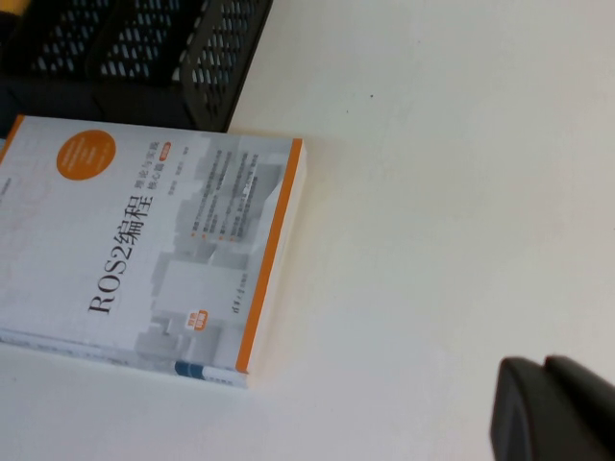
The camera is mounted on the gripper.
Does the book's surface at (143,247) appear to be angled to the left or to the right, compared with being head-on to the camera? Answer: left
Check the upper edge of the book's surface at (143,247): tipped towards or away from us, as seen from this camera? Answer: away
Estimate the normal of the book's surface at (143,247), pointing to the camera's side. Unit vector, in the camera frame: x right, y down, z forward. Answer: (-0.13, -0.46, -0.88)
